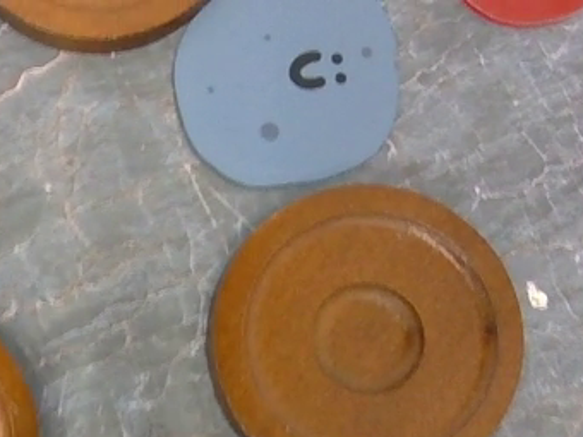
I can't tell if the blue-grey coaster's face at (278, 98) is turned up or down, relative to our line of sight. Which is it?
up

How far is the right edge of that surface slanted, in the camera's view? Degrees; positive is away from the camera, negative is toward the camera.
17

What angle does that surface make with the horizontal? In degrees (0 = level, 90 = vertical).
1 degree

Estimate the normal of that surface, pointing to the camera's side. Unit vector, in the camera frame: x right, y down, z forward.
x=0.30, y=-0.31, z=-0.90

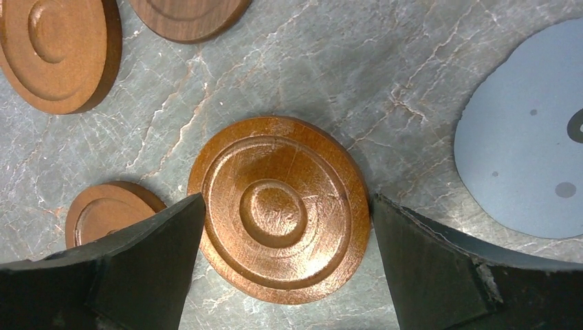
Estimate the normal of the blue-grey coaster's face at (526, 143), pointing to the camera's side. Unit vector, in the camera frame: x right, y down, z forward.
x=-0.31, y=0.21, z=-0.93

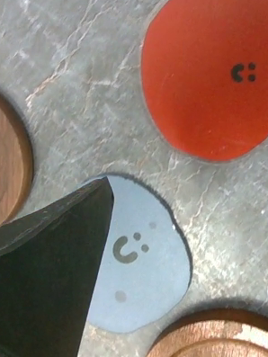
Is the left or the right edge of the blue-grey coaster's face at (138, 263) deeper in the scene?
the left edge

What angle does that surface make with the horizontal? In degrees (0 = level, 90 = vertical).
1 degree

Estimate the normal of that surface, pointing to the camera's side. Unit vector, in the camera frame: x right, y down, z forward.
x=-0.41, y=0.23, z=-0.88

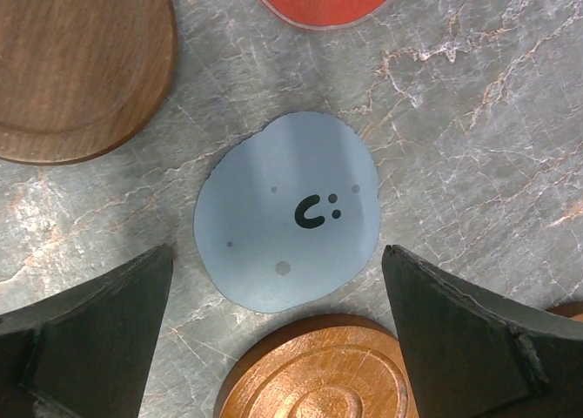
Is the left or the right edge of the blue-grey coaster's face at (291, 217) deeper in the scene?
the right edge

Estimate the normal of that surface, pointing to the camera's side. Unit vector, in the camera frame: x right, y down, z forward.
x=0.28, y=0.25, z=-0.93

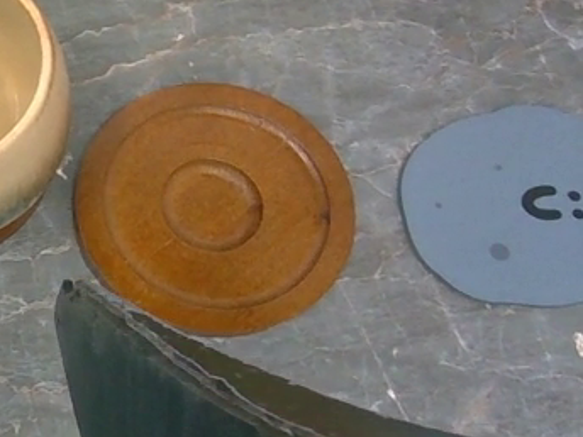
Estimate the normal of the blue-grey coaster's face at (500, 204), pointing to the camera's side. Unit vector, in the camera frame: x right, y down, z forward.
x=0.33, y=-0.29, z=-0.90

